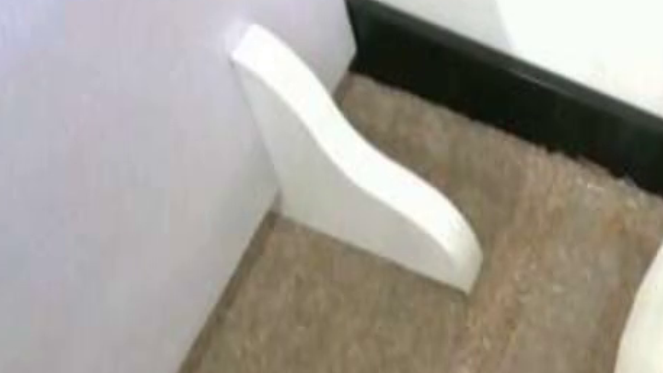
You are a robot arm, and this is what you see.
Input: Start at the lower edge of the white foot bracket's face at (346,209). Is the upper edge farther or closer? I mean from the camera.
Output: closer
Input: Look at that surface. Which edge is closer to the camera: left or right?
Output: the right edge
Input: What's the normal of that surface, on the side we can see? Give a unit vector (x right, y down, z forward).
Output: [-0.50, 0.66, -0.56]
